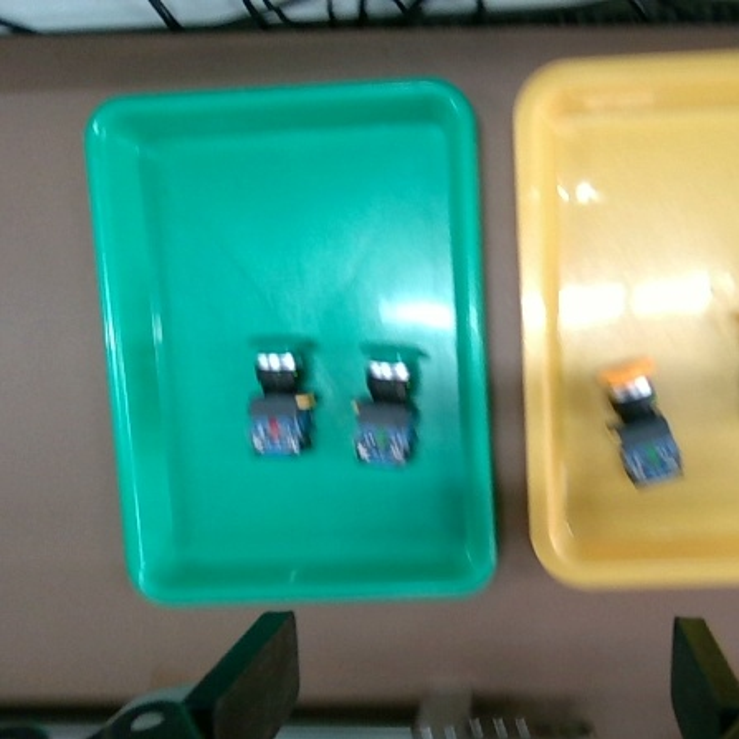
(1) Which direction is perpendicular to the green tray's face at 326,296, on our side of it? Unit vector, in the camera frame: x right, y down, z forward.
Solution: [-0.27, 0.04, -0.96]
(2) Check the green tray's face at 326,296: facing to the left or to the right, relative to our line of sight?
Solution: Left.
